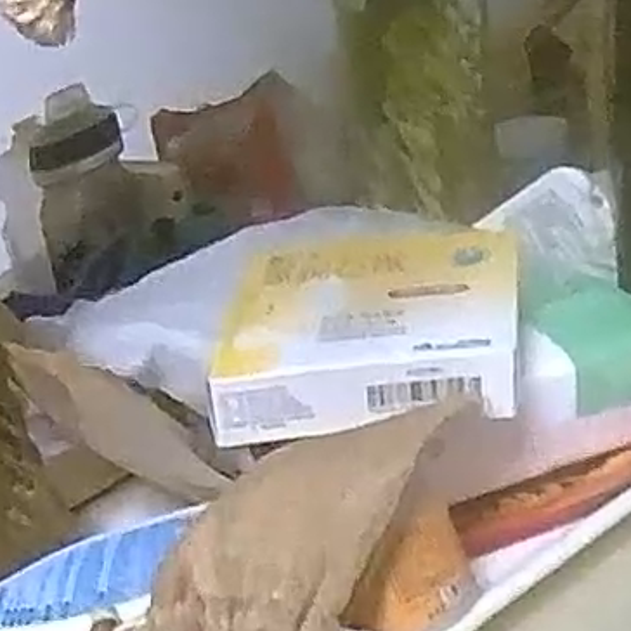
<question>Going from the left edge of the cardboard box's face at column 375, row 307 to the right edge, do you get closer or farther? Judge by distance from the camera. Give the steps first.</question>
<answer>Normal (right, down, forward): [-0.12, -0.87, -0.47]
Result: Closer</answer>
